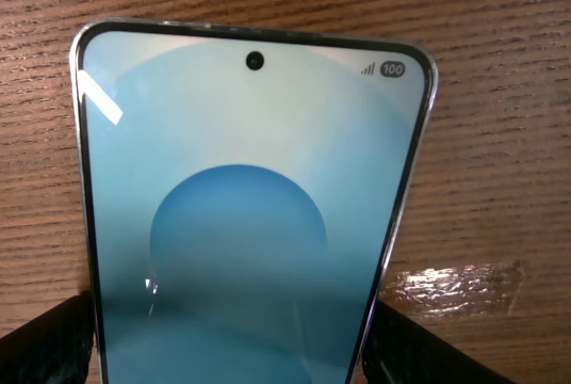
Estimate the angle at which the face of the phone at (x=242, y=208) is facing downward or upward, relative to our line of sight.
22° down.
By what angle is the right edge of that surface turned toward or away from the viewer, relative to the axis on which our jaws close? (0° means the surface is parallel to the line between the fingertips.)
0°.
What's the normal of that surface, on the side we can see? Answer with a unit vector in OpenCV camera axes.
x=0.15, y=0.33, z=-0.93
